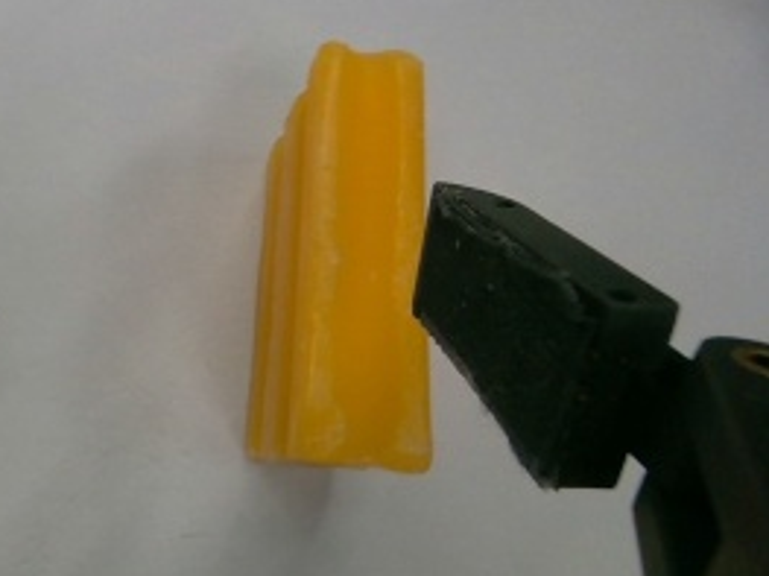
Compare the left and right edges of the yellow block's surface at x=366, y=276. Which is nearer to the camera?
left
